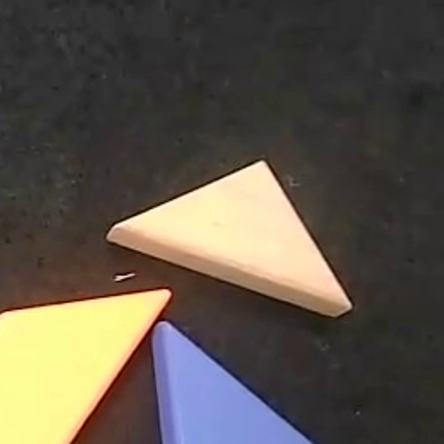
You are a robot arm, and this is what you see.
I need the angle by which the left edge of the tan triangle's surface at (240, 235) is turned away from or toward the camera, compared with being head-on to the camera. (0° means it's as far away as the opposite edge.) 20 degrees toward the camera
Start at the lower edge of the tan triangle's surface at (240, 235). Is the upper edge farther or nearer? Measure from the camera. farther
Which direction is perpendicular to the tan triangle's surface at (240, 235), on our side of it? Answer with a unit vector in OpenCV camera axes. [0.30, -0.35, -0.89]
